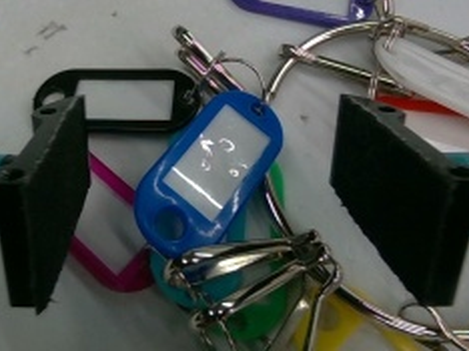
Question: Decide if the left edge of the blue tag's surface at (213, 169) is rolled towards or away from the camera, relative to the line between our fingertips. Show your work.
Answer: Normal (right, down, forward): [0.35, -0.34, -0.87]
Line between the fingertips: [0.99, -0.01, 0.16]
Result: towards the camera

